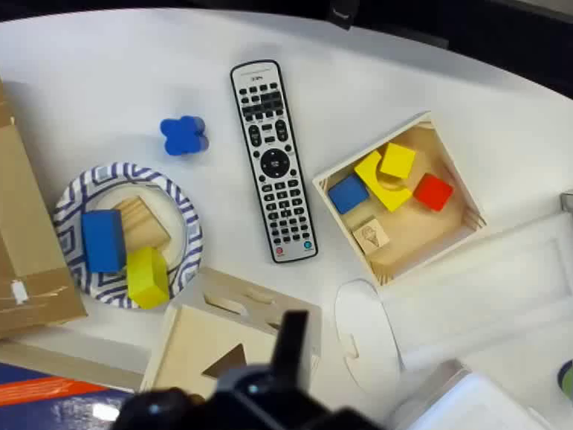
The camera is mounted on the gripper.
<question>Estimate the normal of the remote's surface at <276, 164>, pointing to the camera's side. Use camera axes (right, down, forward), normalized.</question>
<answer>(-0.07, 0.15, -0.99)</answer>
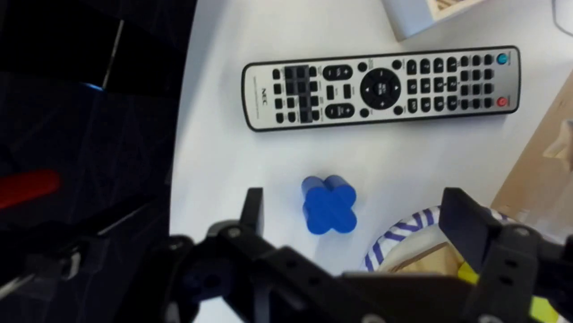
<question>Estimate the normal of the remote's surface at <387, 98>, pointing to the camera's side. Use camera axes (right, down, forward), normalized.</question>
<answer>(0.04, 0.13, -0.99)</answer>
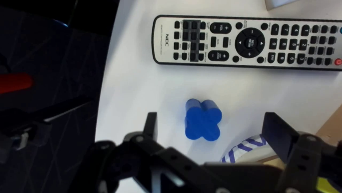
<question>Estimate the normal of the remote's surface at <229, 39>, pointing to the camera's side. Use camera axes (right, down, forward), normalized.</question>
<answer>(-0.05, 0.19, -0.98)</answer>
